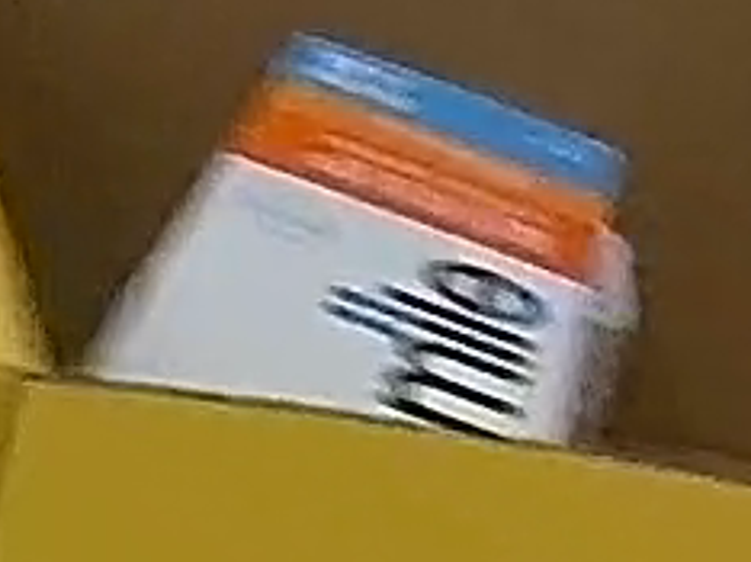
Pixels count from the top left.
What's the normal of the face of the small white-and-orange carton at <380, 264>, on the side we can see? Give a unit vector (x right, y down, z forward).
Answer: [0.27, -0.86, -0.42]
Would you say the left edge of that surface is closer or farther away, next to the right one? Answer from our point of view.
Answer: closer
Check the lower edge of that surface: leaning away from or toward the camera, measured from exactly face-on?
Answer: toward the camera
